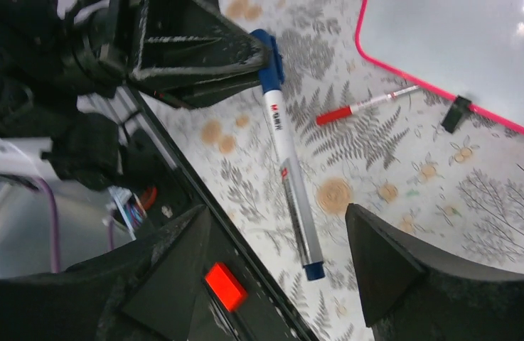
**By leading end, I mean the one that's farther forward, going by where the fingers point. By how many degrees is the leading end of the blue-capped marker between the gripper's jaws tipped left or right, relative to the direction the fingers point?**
12° left

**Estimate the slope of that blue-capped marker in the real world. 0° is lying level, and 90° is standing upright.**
5°

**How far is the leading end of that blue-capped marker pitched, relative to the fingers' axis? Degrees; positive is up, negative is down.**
23

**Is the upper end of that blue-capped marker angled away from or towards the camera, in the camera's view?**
away

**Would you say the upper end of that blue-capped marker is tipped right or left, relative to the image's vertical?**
left

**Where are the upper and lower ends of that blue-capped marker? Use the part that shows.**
x=259, y=29 and x=315, y=279

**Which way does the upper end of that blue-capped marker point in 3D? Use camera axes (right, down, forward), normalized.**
[-0.18, -0.93, 0.31]

